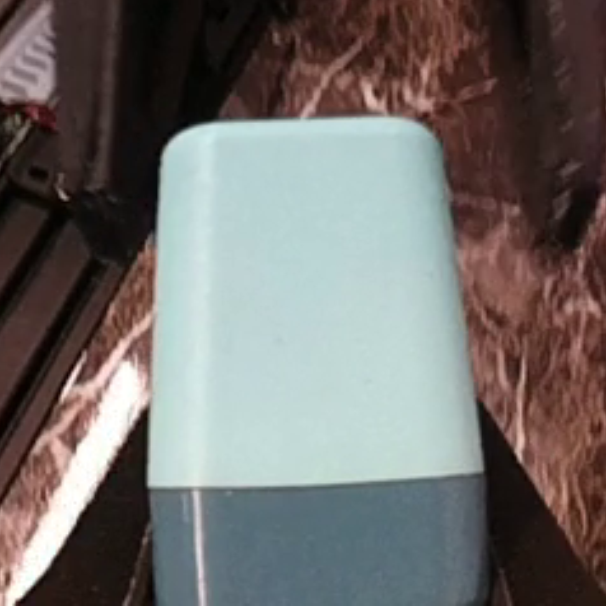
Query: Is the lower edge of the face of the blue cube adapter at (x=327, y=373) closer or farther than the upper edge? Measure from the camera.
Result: Closer.
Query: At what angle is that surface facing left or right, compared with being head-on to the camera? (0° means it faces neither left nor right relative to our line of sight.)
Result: Right by 2°.
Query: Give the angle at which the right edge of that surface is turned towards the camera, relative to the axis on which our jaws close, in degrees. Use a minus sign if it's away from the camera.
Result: -2
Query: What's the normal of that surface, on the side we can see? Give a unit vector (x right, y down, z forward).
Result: x=0.02, y=-0.24, z=-0.97
